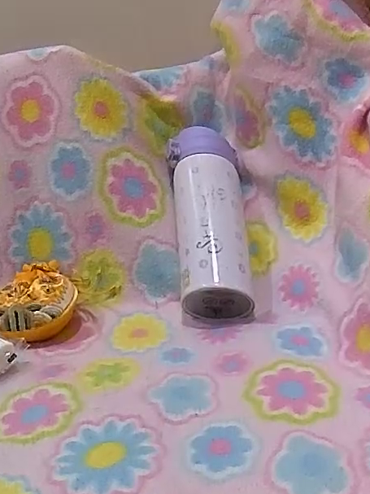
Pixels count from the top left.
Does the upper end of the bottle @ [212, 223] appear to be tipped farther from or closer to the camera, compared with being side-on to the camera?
Farther
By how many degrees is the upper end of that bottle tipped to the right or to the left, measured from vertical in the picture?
Left by 6°
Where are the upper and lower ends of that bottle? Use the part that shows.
[199, 126] and [219, 321]
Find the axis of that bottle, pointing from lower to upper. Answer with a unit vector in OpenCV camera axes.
x=-0.03, y=-0.84, z=0.54
